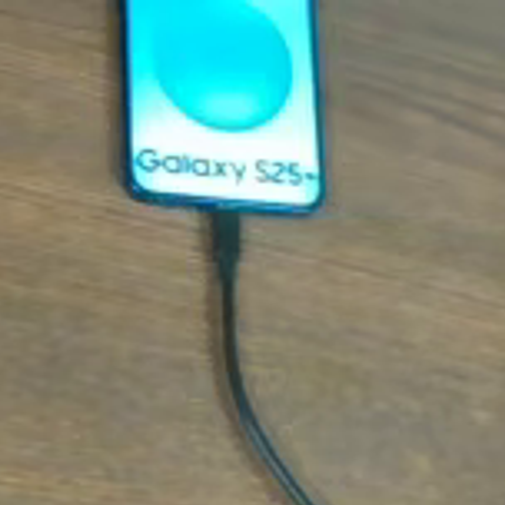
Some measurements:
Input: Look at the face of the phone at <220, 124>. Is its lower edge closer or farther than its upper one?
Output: closer
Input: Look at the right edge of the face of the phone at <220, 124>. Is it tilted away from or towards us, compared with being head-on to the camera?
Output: away
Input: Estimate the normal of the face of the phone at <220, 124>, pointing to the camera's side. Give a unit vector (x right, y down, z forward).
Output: x=0.36, y=-0.39, z=-0.85
